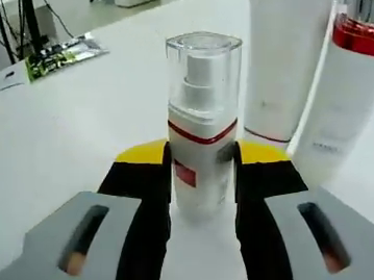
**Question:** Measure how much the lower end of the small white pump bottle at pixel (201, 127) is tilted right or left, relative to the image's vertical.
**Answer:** 0 degrees

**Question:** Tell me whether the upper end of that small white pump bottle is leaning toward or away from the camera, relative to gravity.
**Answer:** away from the camera

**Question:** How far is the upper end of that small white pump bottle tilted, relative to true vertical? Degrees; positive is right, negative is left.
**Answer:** 2

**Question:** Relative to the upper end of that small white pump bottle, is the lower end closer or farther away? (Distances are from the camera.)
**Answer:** farther away

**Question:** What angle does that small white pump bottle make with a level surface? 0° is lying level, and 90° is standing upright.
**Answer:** 78 degrees

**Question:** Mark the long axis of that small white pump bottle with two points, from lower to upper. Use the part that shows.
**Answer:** (201, 221) and (202, 31)

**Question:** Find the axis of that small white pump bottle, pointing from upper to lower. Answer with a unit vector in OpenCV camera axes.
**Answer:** x=0.02, y=0.79, z=0.61

